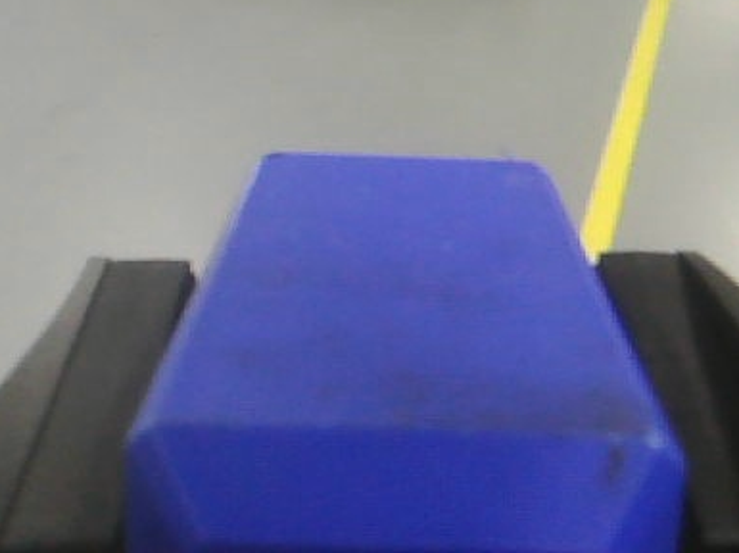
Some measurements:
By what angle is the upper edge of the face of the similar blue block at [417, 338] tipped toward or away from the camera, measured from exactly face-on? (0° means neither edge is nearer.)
away from the camera by 55 deg

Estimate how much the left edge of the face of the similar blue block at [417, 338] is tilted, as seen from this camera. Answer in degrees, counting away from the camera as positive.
-3

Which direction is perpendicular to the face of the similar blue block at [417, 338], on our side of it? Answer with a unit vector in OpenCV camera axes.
(0.01, -0.85, -0.52)

